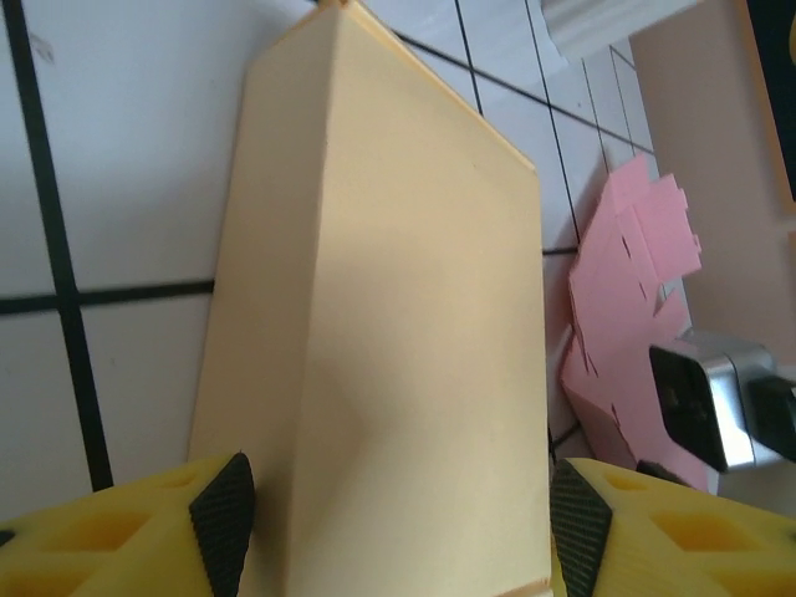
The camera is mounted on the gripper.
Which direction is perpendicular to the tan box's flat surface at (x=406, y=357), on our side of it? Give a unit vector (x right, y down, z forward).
[0.73, -0.13, -0.67]
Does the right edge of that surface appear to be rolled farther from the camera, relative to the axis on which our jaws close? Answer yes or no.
Yes.
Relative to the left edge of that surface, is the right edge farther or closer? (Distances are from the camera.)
Farther.
